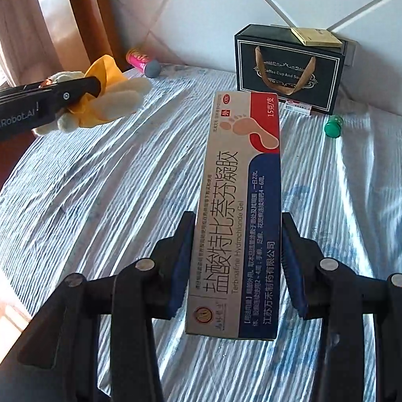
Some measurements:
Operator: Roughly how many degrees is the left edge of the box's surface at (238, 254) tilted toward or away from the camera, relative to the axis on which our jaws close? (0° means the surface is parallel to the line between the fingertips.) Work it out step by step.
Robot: Normal (right, down, forward): x=-0.11, y=-0.36, z=-0.93
Line between the fingertips: x=0.99, y=0.01, z=-0.13
Result: Toward the camera by 1°.
